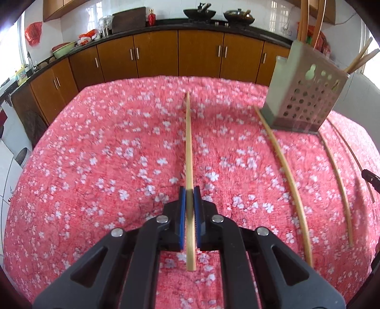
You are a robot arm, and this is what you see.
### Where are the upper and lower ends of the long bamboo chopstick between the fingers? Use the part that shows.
(187, 92) and (191, 270)

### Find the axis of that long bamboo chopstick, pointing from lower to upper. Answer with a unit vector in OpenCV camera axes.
(-0.02, -0.77, 0.63)

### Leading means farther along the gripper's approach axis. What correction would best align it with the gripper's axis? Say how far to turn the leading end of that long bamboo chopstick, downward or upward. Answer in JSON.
{"turn": "down", "degrees": 36}

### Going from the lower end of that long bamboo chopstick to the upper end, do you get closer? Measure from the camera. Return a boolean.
False

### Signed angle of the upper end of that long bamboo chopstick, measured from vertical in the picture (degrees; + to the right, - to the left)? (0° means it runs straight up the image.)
-1

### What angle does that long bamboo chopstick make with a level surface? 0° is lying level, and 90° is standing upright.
0°.

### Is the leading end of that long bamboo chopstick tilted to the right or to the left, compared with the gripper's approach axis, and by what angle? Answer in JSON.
{"direction": "left", "degrees": 1}

